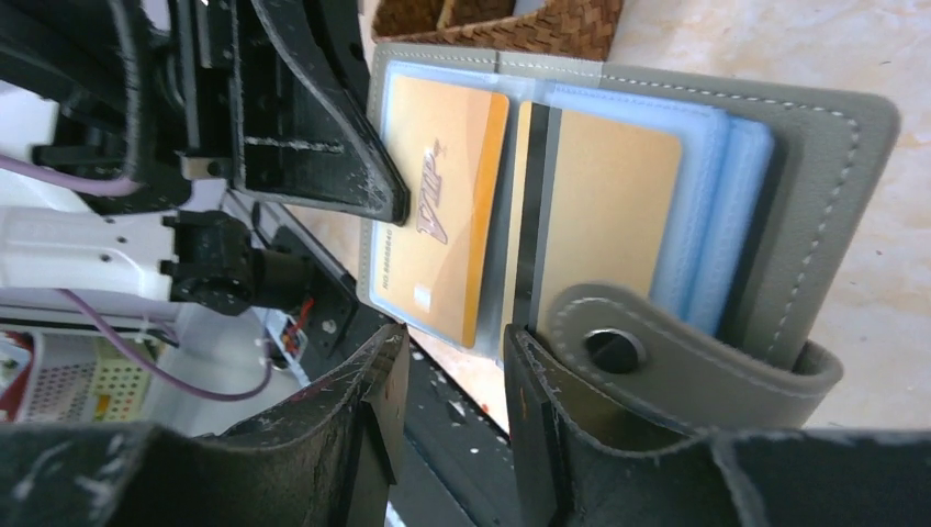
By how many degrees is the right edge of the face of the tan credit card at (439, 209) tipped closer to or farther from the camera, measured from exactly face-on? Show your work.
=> Normal (right, down, forward): (-0.70, 0.16, -0.70)
Result: Closer to the camera by 47 degrees.
